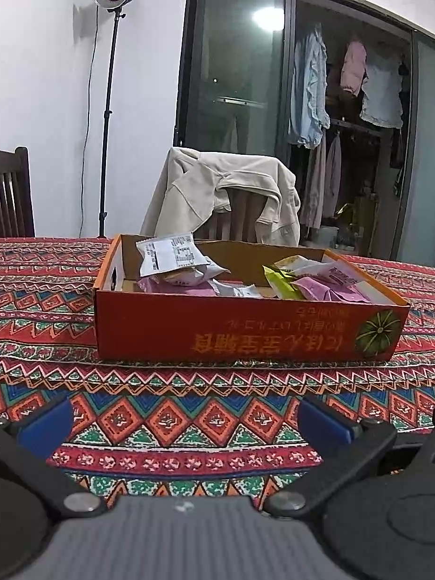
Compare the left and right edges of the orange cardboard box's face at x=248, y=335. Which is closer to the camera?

left

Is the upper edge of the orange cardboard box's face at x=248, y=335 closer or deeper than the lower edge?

closer

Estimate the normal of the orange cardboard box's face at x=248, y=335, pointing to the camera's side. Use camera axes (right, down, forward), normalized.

(0.16, 0.41, -0.90)

